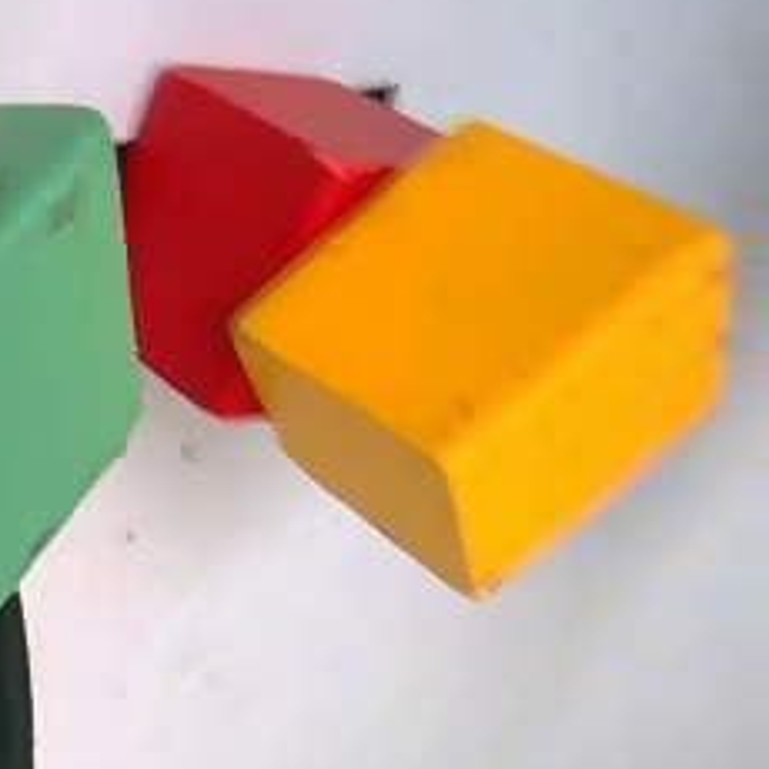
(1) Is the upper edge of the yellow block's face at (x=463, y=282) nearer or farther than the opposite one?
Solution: Farther
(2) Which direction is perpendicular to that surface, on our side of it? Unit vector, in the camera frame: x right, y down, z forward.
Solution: [-0.11, -0.55, -0.83]
